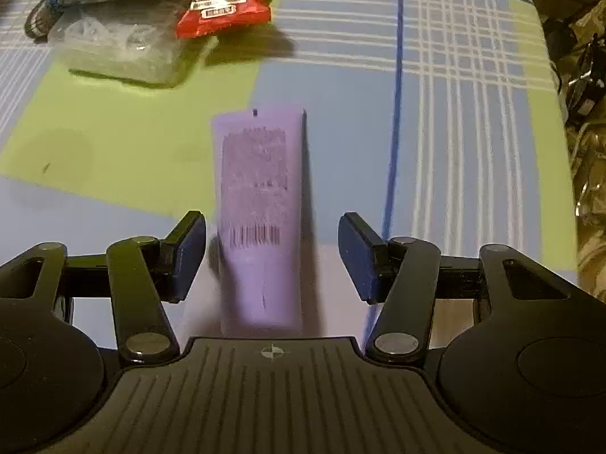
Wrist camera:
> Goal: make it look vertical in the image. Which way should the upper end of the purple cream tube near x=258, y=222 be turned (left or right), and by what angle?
turn it 1° right
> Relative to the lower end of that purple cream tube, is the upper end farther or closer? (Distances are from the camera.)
farther
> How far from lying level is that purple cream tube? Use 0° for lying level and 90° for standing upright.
1°
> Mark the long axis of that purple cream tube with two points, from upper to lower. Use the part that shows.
x=257, y=106 and x=260, y=337
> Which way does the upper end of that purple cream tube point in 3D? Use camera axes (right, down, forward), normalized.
(-0.06, -0.95, 0.30)
